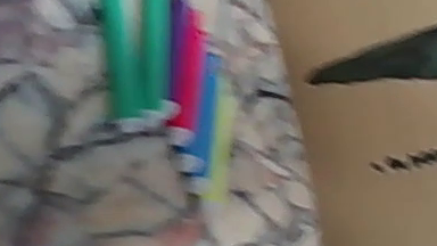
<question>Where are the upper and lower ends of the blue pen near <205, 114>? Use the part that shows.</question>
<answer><216, 52> and <194, 177></answer>
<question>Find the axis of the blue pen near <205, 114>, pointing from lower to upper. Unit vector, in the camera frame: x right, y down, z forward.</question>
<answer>(0.12, -0.77, 0.63)</answer>
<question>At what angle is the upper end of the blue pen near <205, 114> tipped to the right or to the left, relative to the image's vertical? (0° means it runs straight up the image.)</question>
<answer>To the right by 10°.</answer>
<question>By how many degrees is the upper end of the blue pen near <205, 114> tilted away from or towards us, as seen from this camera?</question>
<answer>Away from us by 40°.</answer>
